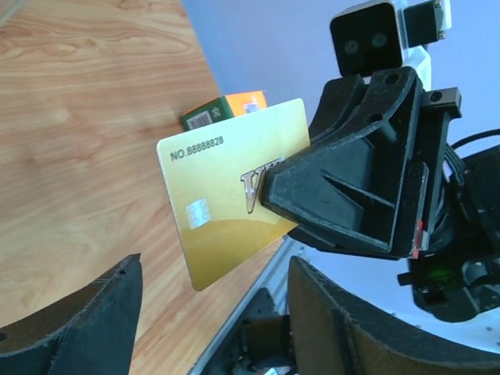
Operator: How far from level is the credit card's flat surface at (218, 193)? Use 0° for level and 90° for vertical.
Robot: 25 degrees
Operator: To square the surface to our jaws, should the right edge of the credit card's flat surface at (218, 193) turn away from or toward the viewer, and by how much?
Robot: turn it toward the viewer by 40 degrees
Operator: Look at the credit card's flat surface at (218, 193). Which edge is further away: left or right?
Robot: right
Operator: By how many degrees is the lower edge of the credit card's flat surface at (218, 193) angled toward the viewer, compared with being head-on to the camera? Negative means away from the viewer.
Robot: -2
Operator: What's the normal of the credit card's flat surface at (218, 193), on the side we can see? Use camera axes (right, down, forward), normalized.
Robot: (0.71, 0.01, -0.70)
